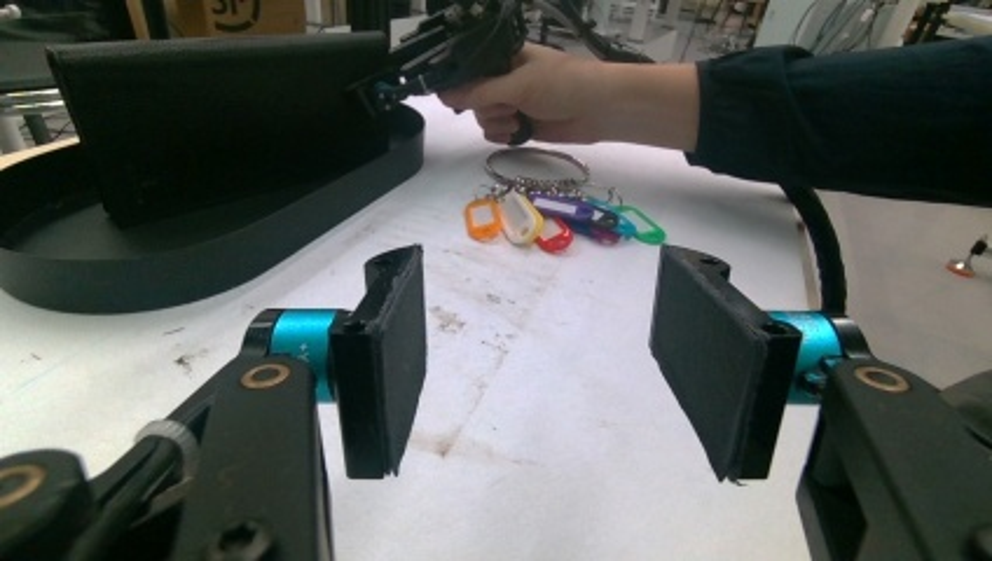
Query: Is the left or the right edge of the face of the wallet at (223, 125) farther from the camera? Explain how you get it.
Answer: Normal (right, down, forward): x=0.71, y=0.50, z=-0.50
Result: right
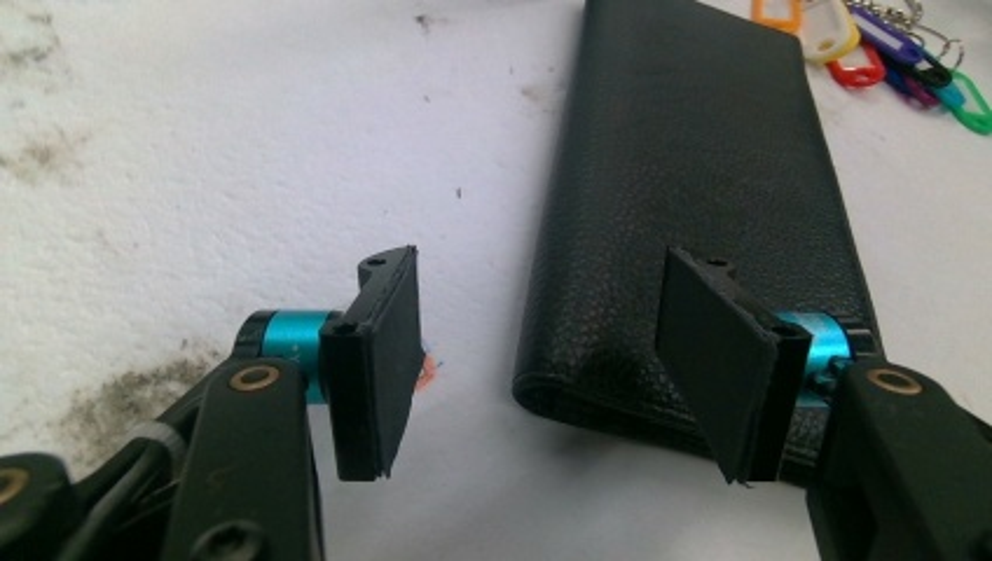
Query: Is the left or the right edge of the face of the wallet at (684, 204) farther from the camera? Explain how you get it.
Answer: Normal (right, down, forward): x=0.18, y=-0.52, z=-0.83
Result: right
